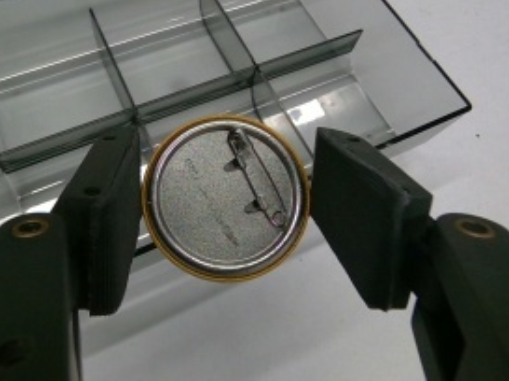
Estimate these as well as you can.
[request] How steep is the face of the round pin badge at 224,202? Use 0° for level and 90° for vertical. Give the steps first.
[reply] Normal (right, down, forward): x=0.13, y=-0.12, z=-0.98
Up: x=0.19, y=-0.33, z=-0.93
Result: 13°
